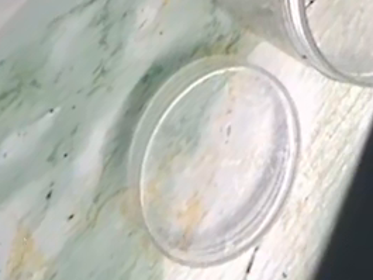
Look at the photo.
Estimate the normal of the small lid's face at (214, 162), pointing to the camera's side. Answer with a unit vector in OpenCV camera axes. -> [0.27, 0.23, -0.93]
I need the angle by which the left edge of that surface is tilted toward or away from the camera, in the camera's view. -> 18 degrees toward the camera
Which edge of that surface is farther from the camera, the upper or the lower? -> the lower edge
